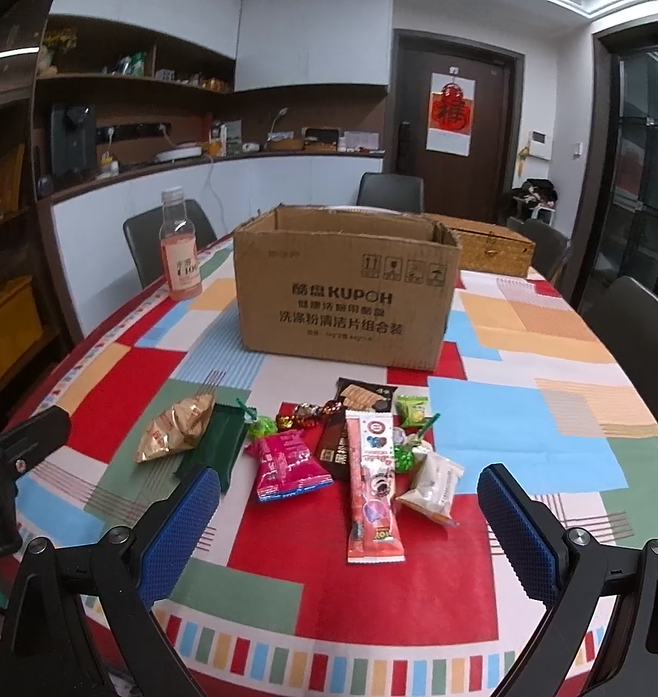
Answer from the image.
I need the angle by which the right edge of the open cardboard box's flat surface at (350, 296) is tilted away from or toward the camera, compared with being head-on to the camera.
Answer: Toward the camera by 8°
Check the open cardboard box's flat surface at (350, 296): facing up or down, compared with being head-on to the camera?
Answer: Down
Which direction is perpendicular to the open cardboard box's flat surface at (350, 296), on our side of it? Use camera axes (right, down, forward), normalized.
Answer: x=-0.18, y=0.55, z=-0.81
